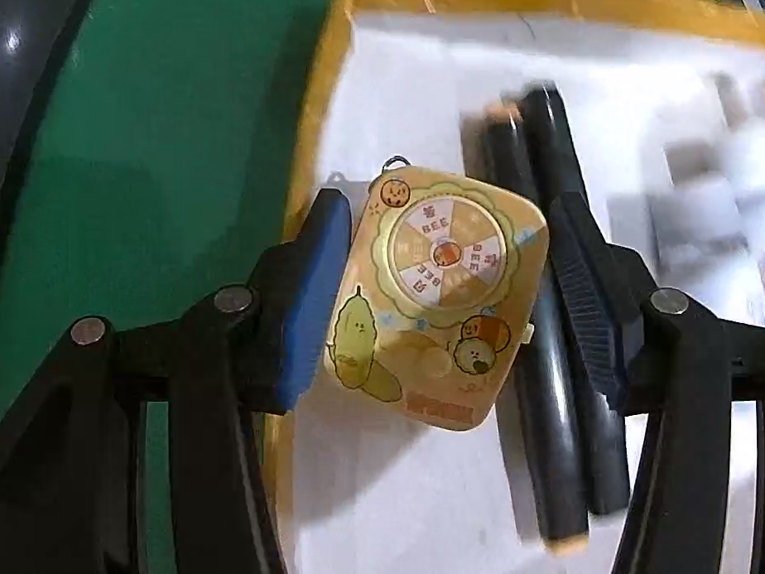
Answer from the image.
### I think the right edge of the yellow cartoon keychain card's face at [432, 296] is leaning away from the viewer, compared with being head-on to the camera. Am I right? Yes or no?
No

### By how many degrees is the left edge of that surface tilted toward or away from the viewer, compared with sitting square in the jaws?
13° away

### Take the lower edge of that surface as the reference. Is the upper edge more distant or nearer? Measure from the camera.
More distant

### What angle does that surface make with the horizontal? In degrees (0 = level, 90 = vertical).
25°

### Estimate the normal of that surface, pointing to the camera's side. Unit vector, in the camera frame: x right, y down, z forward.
[-0.32, -0.20, -0.93]

